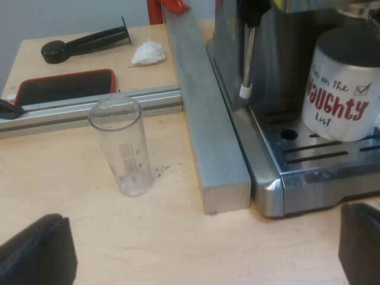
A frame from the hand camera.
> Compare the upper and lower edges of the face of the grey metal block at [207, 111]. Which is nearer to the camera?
Lower
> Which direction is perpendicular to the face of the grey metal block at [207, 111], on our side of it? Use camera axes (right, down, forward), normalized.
(-0.09, -0.70, -0.71)
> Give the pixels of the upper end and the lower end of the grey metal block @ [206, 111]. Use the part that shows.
[178, 4] and [233, 211]
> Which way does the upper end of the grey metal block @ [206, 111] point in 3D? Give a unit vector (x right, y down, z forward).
(-0.14, -0.69, 0.71)
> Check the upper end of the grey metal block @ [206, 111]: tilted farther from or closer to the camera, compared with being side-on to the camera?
Farther
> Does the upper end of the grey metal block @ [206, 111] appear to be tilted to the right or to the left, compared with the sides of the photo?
Left
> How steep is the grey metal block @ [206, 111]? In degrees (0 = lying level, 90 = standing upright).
0°
